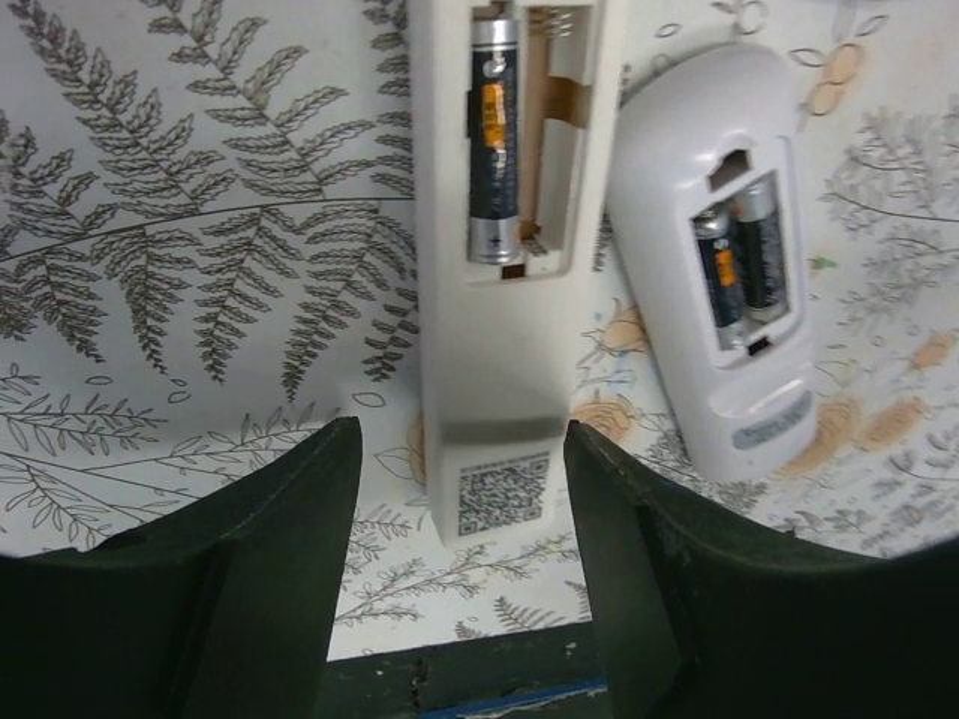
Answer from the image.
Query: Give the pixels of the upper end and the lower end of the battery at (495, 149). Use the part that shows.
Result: (496, 18) and (494, 264)
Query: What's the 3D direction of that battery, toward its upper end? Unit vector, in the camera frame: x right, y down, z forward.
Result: x=-0.01, y=-0.83, z=-0.55
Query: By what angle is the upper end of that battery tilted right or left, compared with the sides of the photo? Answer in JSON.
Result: {"direction": "none", "degrees": 0}
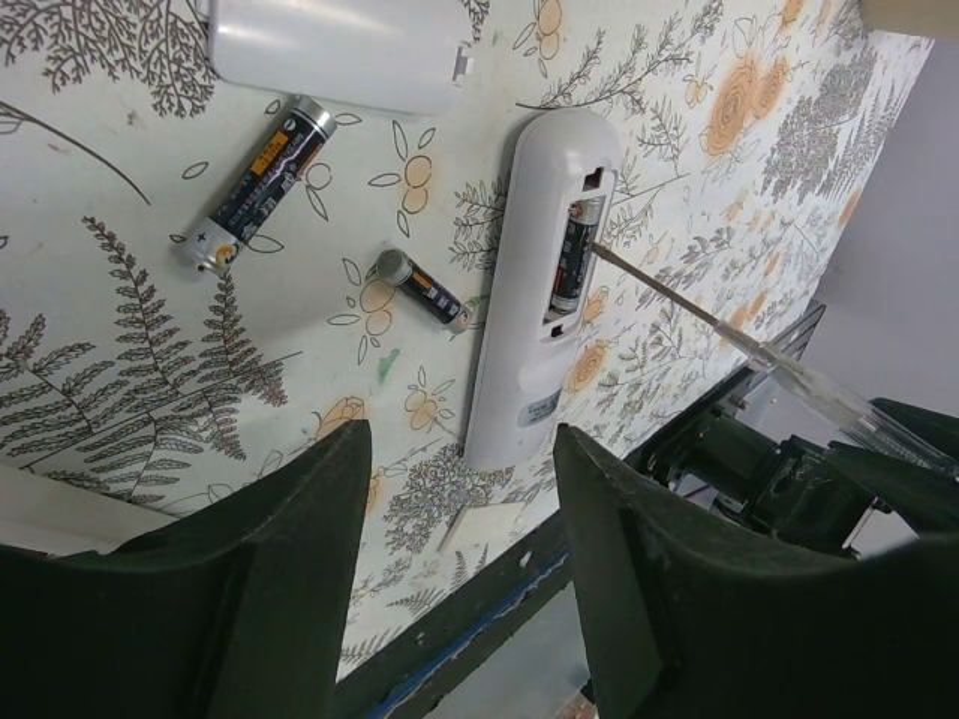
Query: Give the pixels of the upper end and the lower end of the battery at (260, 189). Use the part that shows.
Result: (322, 107) and (199, 270)
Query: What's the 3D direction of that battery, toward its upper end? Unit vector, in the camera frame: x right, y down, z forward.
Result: x=0.58, y=-0.81, z=0.08
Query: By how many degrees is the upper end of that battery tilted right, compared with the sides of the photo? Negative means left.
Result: 37
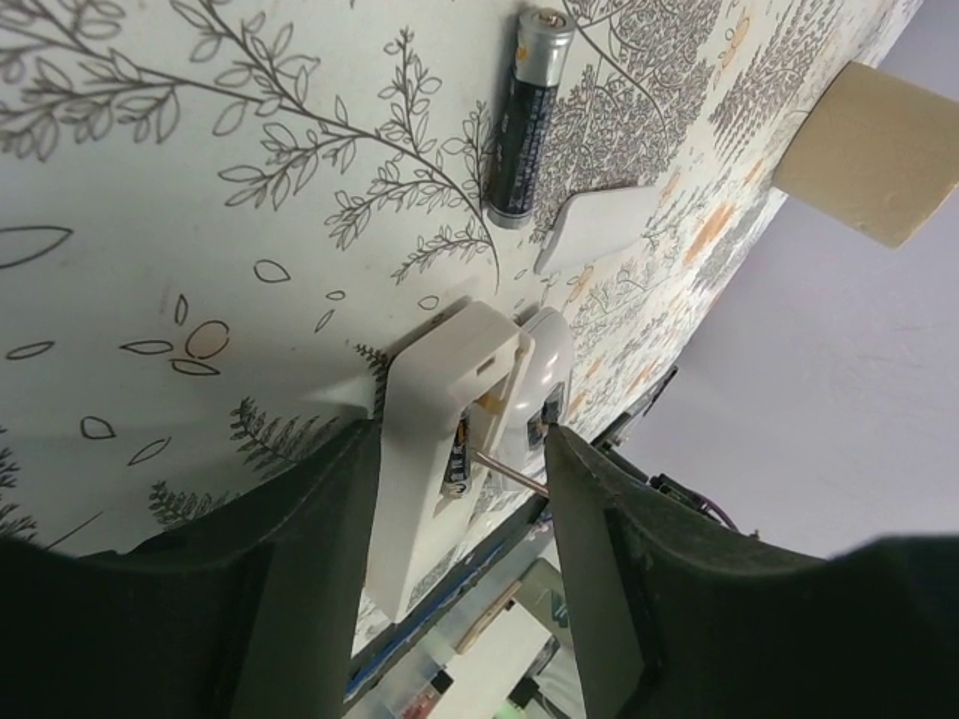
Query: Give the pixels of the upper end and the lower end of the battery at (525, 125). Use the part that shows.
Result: (553, 9) and (501, 227)
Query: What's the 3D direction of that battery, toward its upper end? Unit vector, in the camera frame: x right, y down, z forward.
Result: x=0.16, y=-0.61, z=-0.77
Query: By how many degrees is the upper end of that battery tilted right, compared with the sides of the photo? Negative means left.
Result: 13
